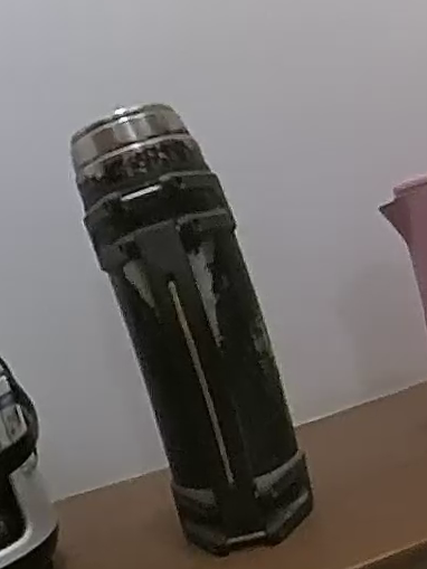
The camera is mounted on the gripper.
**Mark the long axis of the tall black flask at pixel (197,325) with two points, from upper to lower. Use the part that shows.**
(118,110) and (254,546)

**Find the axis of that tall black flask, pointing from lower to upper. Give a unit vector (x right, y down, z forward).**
[-0.30, -0.95, 0.03]

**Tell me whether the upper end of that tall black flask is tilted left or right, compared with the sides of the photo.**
left

